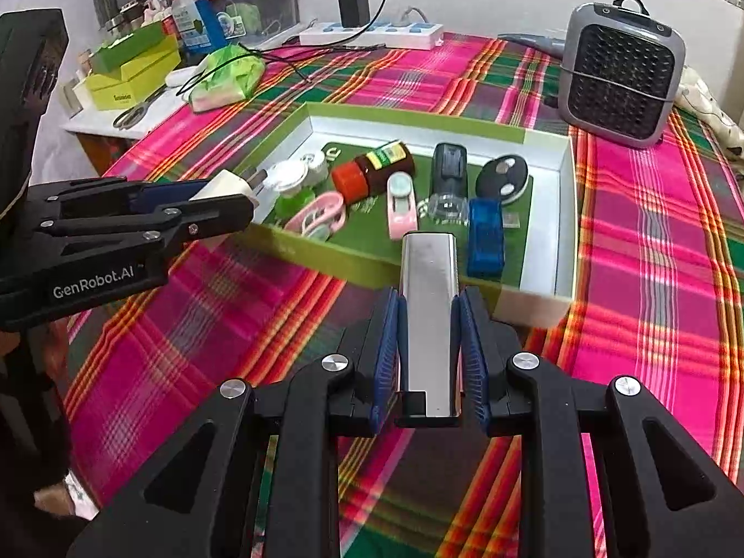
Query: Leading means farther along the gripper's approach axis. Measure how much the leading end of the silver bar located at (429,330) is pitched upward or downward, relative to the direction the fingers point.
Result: up by 32 degrees
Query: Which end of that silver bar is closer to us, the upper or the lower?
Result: lower
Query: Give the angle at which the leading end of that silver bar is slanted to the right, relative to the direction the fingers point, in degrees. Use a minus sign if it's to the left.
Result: -1
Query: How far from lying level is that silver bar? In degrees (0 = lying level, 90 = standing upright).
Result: 0 degrees
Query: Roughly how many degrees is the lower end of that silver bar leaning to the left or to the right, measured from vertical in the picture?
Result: right by 1 degree
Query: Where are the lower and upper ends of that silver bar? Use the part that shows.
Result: (430,426) and (427,232)
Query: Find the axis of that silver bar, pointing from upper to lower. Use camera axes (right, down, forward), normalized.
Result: (-0.09, 0.85, -0.52)
